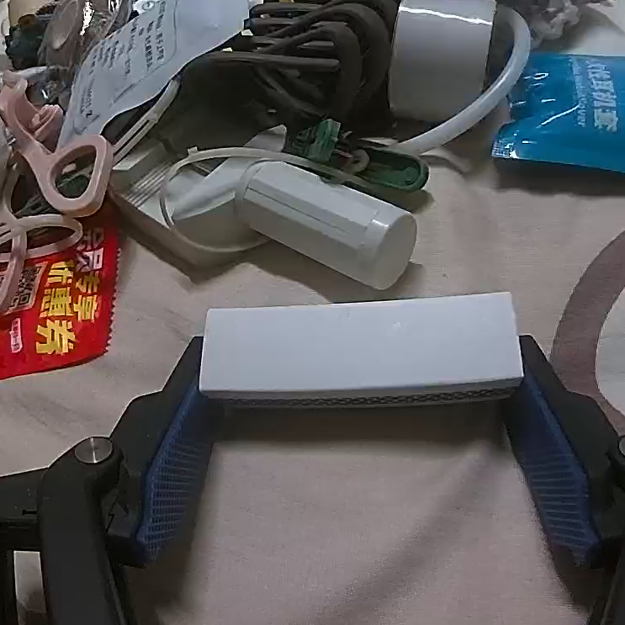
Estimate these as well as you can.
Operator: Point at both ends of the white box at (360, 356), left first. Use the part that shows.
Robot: (197, 362) and (522, 341)
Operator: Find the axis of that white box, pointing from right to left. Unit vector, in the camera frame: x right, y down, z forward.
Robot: [-0.99, 0.06, 0.11]
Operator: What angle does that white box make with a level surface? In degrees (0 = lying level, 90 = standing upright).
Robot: 4 degrees
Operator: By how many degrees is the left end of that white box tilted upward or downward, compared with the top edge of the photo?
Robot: down by 4 degrees
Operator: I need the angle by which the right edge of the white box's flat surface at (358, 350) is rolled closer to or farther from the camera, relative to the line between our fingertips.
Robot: closer by 4 degrees
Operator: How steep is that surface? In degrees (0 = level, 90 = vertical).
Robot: 6 degrees
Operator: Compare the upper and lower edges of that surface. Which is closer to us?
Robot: lower
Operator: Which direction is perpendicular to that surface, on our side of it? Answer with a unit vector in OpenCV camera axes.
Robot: [-0.13, -0.47, -0.87]
